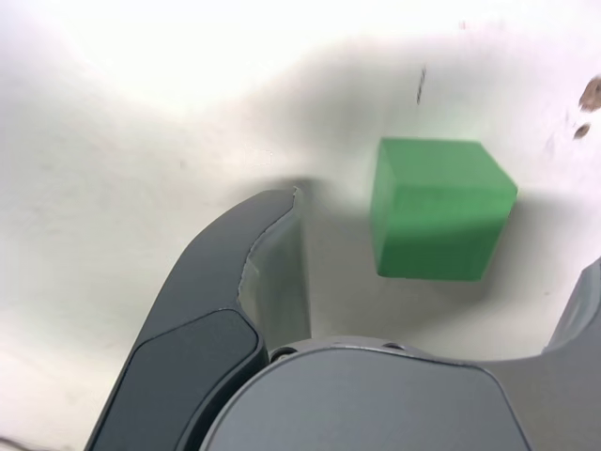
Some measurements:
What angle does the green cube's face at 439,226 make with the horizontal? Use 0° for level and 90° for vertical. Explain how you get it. Normal (right, down, forward): x=-0.06, y=0.51, z=-0.86
Up: x=-0.07, y=0.56, z=-0.83
Result: 3°
